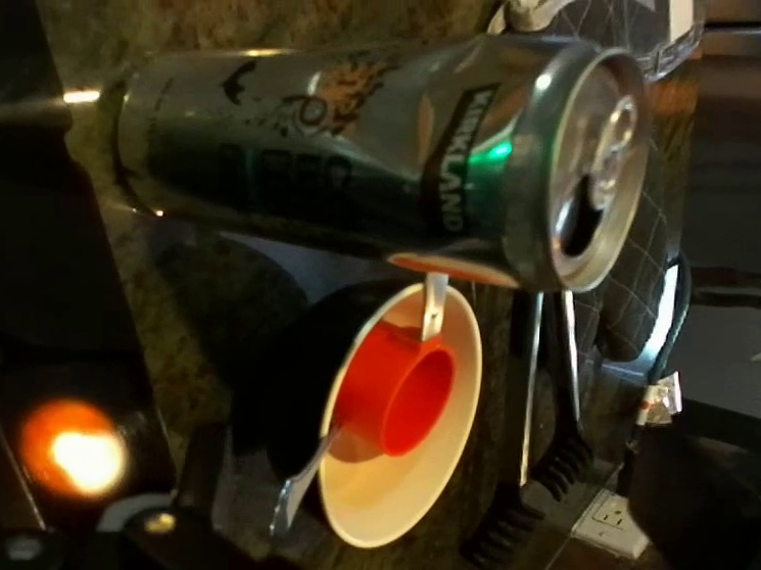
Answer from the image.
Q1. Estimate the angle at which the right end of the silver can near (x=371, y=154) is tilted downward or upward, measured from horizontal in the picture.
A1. down by 6°

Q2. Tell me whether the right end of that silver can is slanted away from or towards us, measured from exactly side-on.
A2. towards

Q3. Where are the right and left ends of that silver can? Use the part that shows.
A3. (x=642, y=182) and (x=114, y=128)

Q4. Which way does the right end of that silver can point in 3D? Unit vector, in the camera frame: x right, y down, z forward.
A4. [0.81, 0.19, -0.55]

